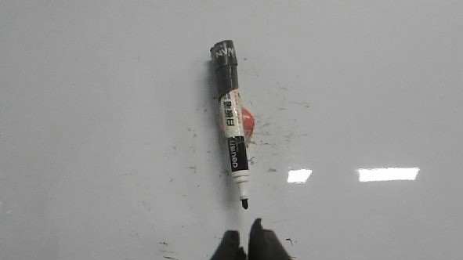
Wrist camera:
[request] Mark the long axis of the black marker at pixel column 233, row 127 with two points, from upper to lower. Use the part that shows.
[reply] column 221, row 41 and column 245, row 208
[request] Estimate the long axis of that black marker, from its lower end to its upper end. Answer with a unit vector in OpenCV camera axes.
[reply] (-0.14, -0.97, 0.20)
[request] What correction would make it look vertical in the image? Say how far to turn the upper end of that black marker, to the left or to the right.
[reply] Turn it right by 8°
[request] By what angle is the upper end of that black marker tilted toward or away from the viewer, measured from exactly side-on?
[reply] Away by 12°
